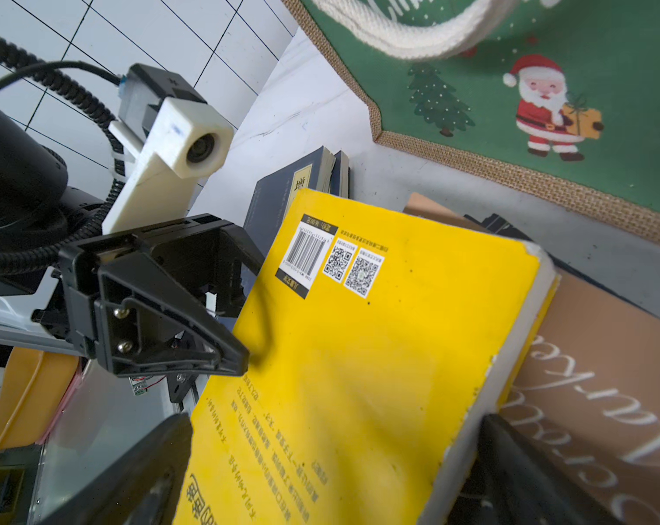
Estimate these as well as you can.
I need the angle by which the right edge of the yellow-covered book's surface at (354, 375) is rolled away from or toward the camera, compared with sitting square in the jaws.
toward by 40°
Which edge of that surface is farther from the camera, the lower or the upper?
upper
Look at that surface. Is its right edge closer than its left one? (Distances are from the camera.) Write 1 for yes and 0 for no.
1
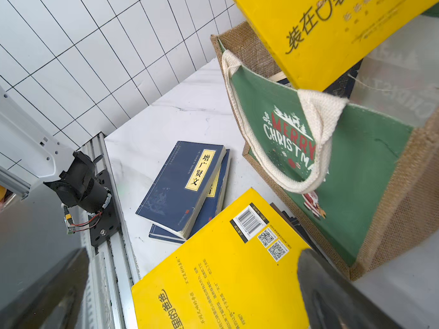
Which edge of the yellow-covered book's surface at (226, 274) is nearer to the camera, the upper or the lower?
lower
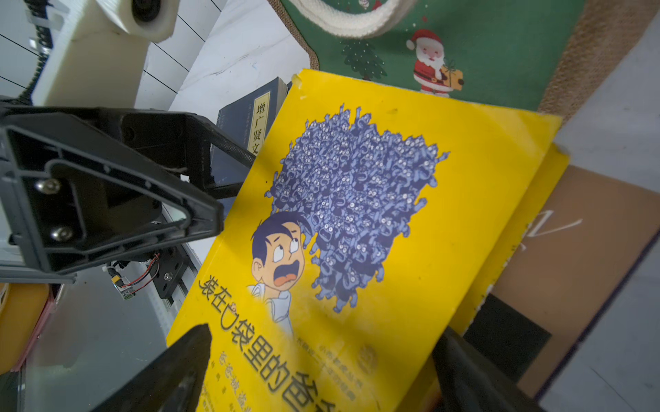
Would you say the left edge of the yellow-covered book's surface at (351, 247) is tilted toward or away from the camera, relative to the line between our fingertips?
away
